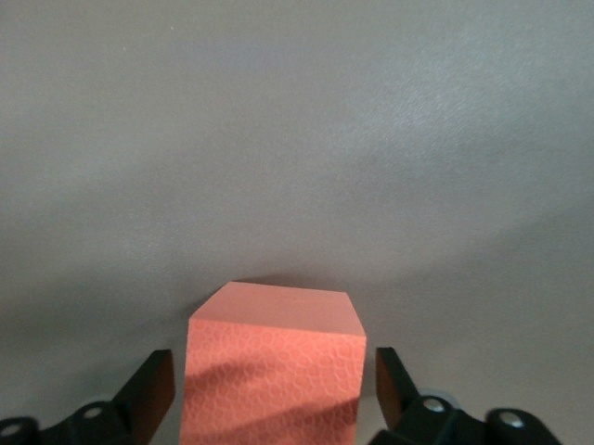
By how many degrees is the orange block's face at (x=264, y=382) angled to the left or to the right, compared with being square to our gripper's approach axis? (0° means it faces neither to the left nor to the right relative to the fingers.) left by 2°
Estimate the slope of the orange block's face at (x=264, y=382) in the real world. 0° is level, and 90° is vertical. 3°
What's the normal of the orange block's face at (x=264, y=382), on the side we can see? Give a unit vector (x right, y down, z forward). [-0.03, -0.01, -1.00]
